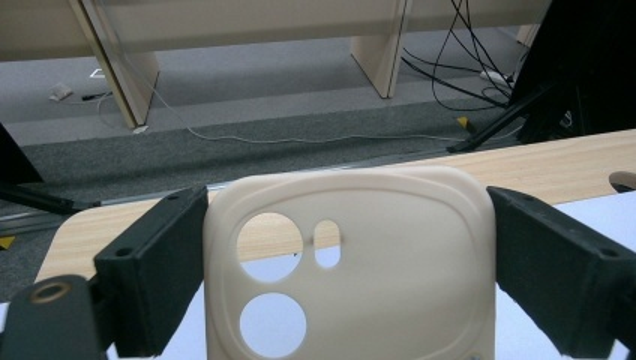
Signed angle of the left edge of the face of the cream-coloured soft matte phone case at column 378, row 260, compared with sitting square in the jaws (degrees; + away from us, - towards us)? -1
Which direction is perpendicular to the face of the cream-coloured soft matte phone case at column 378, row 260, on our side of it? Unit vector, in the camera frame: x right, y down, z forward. [0.01, 0.03, -1.00]
